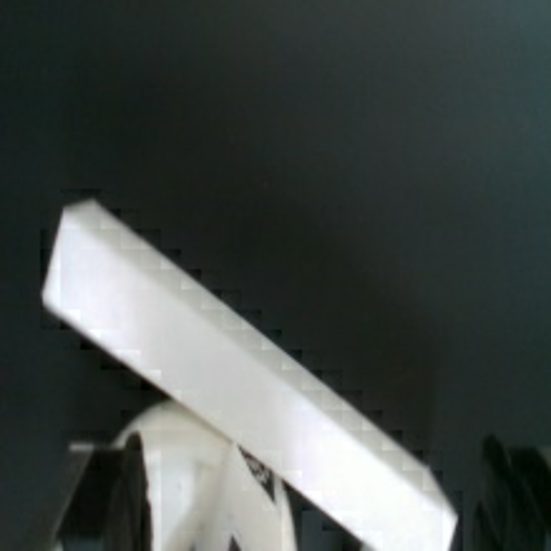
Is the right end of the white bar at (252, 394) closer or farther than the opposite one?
Farther
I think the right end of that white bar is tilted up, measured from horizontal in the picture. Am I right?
Nope
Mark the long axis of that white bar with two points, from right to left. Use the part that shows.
(449, 543) and (53, 245)
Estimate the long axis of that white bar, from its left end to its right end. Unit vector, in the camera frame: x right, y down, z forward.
[0.89, 0.42, 0.18]
